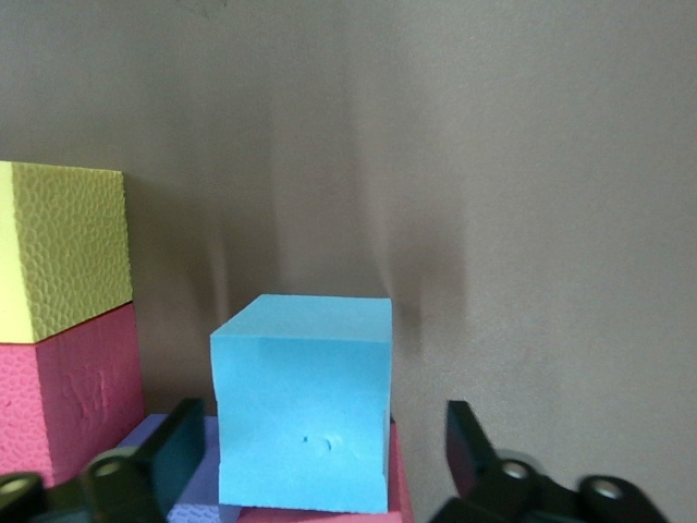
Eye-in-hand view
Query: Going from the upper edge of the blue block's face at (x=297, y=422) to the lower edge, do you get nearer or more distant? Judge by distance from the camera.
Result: More distant
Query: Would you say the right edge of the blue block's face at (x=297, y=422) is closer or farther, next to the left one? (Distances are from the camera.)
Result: Closer
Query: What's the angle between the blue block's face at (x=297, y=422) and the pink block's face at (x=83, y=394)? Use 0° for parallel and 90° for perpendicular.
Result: 88°
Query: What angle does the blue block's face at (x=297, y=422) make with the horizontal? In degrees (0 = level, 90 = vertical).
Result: 1°
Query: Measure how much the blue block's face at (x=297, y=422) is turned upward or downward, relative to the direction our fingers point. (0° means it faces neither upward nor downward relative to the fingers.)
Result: Down by 5°
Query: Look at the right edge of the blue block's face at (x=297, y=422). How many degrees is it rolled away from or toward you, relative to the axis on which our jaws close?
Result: Toward by 4°
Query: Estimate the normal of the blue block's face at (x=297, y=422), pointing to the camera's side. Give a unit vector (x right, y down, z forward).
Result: [-0.08, 0.16, -0.98]
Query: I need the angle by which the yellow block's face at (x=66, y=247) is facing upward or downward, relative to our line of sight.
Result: 0°
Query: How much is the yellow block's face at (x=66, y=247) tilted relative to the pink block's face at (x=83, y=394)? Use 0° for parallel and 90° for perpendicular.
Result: 3°
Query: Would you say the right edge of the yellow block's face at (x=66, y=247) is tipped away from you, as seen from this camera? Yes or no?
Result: Yes
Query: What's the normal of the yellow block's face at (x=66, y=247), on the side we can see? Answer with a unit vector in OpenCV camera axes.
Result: [1.00, 0.01, -0.08]
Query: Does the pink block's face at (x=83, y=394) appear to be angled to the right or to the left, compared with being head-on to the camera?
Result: Right
